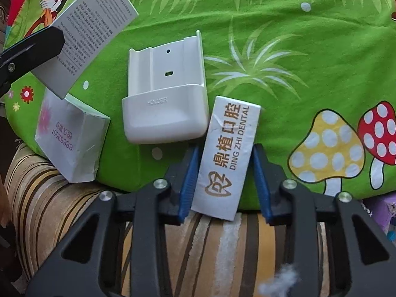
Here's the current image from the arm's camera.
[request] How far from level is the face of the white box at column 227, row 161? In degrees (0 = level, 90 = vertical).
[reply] 3°
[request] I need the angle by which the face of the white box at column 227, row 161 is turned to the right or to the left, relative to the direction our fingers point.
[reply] 6° left
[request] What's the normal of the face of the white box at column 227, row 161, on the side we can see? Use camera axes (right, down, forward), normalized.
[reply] [-0.24, 0.07, -0.97]
